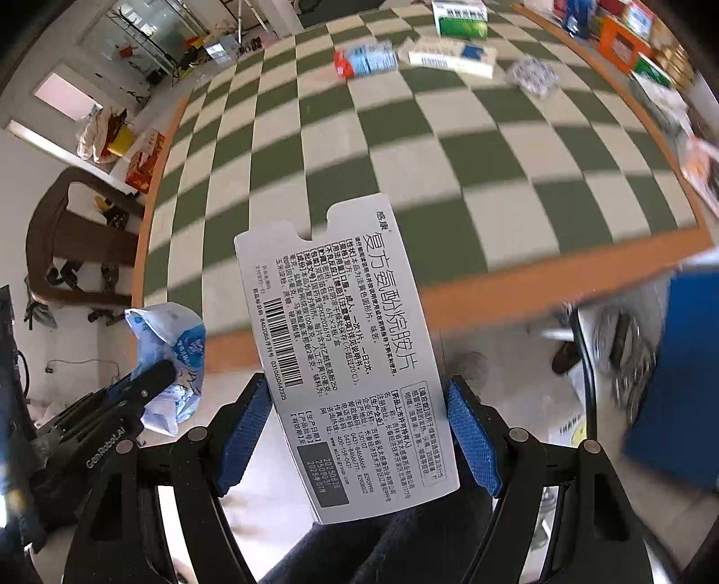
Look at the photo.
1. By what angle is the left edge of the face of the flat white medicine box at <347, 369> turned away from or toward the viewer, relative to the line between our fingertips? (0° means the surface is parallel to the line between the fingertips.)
Toward by 2°
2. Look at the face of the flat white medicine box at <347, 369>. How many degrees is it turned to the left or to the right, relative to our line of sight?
0°
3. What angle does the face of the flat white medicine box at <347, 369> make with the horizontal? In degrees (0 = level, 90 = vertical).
18°
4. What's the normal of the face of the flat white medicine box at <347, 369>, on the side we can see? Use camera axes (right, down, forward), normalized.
x=0.04, y=-0.12, z=-0.99
